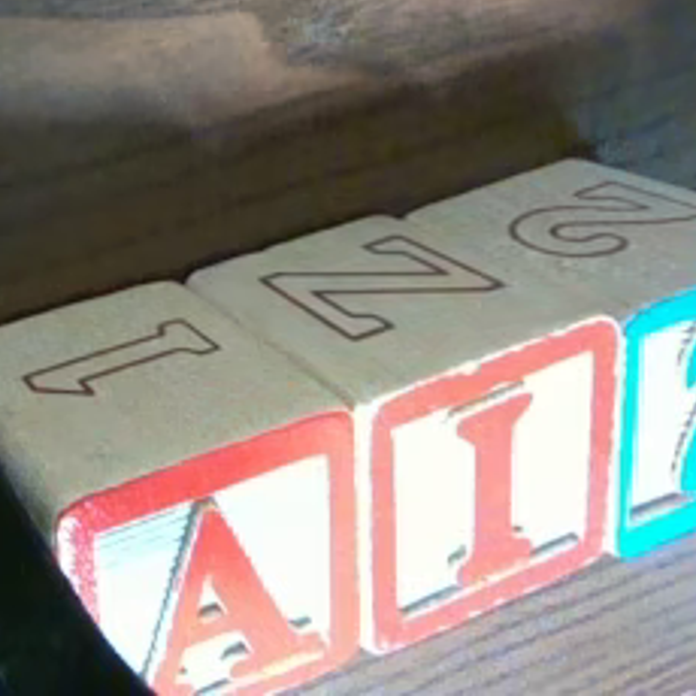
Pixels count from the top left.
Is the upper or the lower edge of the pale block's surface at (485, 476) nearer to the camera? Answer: Upper
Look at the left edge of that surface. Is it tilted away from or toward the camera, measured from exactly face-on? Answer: Toward
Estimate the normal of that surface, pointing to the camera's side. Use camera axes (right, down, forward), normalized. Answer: (0.63, 0.36, -0.69)
